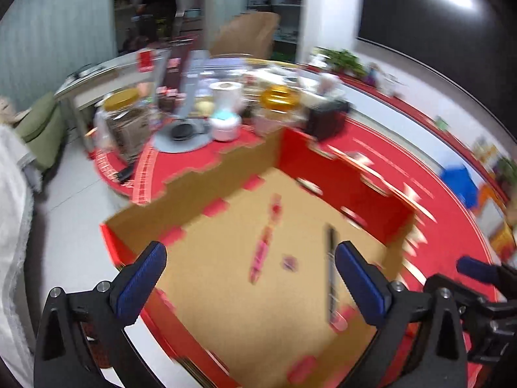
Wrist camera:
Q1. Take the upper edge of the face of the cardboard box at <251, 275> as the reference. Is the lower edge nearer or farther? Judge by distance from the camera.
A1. Nearer

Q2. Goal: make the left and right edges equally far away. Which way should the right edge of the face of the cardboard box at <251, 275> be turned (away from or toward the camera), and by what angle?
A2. Turn it 2 deg toward the camera

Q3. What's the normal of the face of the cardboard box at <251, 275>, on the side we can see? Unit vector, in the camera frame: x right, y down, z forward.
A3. [0.06, -0.66, -0.75]

